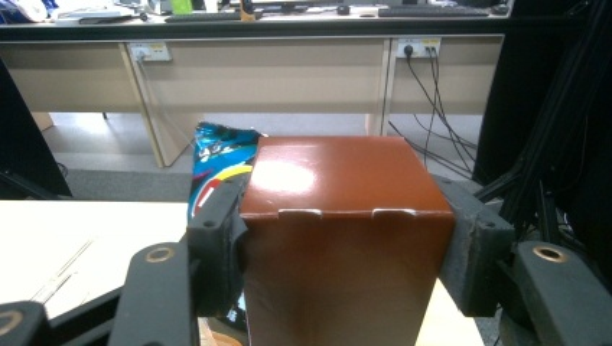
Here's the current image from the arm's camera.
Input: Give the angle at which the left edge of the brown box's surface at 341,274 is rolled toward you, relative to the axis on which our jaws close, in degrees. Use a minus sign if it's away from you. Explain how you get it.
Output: Normal (right, down, forward): x=0.03, y=0.47, z=-0.88
Line between the fingertips: x=1.00, y=0.01, z=0.01
Result: 2
